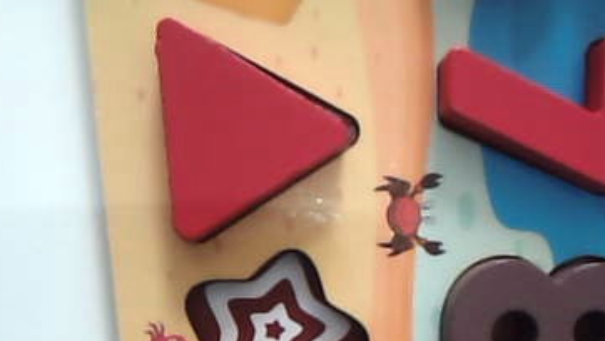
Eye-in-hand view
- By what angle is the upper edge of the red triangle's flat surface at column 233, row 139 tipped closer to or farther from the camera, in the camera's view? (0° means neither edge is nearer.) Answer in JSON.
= {"direction": "farther", "degrees": 8}
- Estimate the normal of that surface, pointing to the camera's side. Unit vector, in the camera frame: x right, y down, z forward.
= (0.00, -0.10, -1.00)
